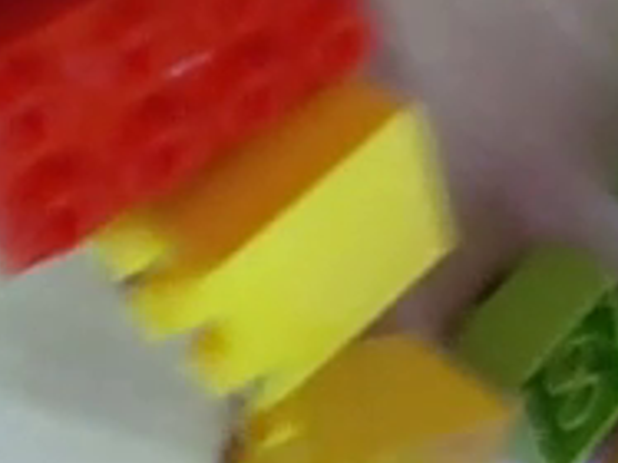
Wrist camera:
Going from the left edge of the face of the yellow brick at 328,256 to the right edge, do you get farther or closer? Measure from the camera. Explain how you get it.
Normal (right, down, forward): x=0.64, y=0.44, z=-0.64
Result: Farther

